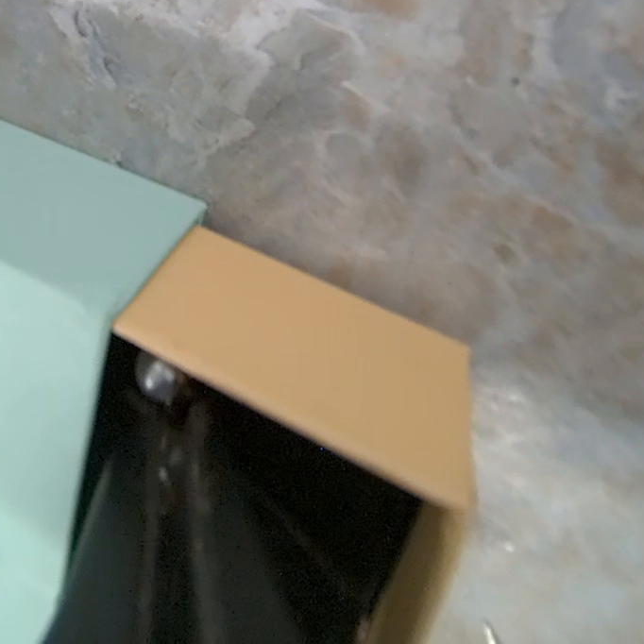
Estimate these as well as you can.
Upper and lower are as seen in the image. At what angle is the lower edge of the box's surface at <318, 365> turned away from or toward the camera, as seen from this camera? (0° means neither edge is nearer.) 54° toward the camera
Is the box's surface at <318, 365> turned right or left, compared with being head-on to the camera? right
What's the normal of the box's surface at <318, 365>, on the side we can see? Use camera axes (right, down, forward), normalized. [0.31, -0.80, -0.51]
